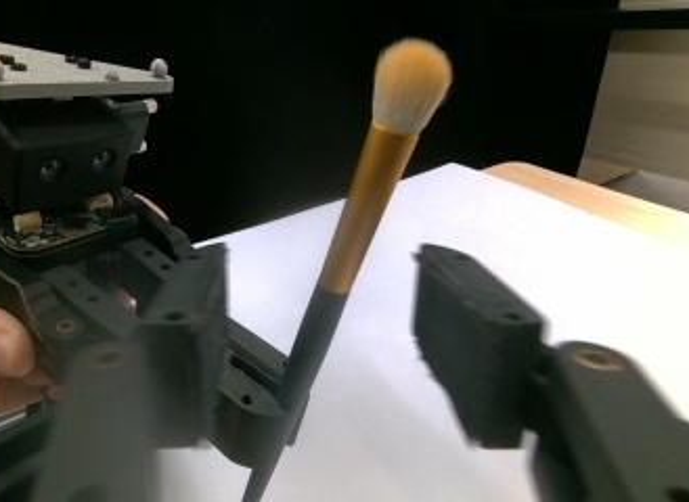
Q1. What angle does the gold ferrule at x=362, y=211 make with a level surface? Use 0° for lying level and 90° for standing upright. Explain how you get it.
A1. Ends: lower x=332, y=291; upper x=394, y=127
Axis, upper to lower (right, down, forward): (-0.30, 0.81, 0.51)
Up: (-0.08, -0.86, -0.51)
Result: 68 degrees

